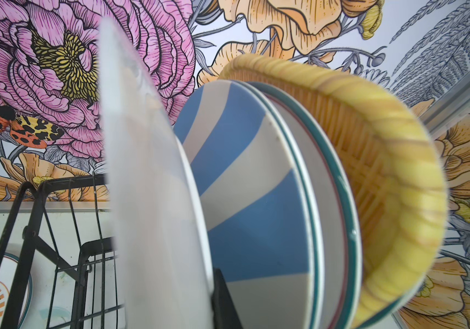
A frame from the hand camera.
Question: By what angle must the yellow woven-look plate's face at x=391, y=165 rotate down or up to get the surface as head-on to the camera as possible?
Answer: Turn it up by 6°.

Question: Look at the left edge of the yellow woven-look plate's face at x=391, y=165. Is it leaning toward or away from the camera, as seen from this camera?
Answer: Away from the camera.

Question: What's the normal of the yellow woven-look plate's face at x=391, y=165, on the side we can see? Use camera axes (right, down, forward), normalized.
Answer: x=-0.87, y=0.09, z=-0.49

